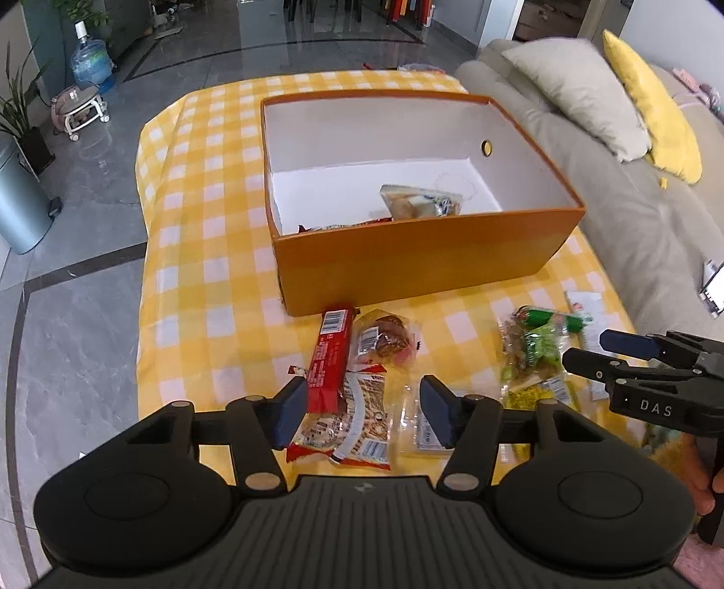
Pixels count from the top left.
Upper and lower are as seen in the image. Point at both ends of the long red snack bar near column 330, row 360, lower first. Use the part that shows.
column 322, row 415 and column 338, row 306

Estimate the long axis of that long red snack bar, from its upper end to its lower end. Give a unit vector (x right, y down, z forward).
x=-0.03, y=0.54, z=-0.84

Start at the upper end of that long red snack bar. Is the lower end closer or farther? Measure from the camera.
closer

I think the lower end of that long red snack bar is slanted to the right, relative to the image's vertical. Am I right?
no

